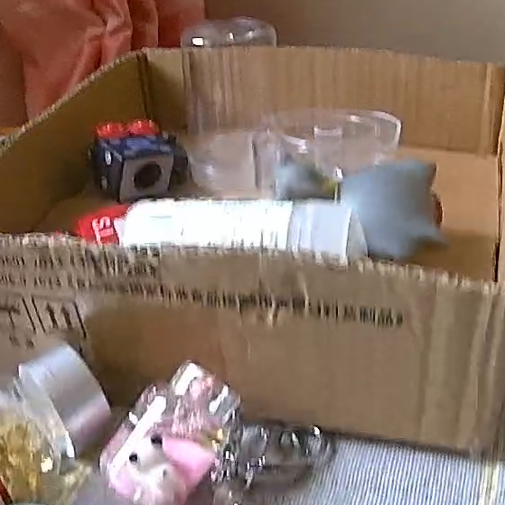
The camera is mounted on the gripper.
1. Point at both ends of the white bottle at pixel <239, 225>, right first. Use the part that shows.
<365, 233> and <112, 222>
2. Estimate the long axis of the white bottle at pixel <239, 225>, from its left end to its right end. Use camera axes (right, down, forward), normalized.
(0.95, 0.06, -0.31)
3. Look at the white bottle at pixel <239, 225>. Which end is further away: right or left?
The left end.
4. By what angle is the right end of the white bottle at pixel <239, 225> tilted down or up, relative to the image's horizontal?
Down by 2 degrees.
